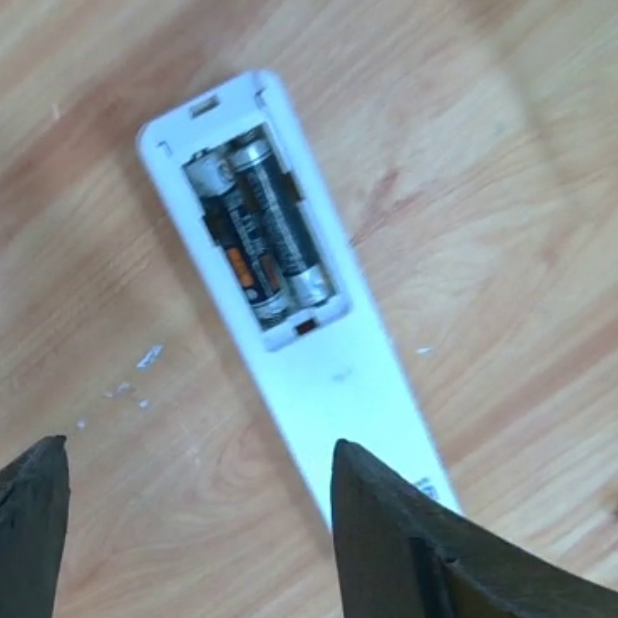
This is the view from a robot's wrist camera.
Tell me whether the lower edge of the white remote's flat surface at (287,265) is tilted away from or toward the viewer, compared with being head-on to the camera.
Away.
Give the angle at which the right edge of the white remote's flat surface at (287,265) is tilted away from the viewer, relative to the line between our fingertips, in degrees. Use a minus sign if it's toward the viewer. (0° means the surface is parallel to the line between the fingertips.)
3
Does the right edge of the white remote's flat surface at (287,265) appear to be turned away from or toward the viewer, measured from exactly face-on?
Away.
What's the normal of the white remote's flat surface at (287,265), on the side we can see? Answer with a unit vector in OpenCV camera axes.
x=0.20, y=0.24, z=-0.95
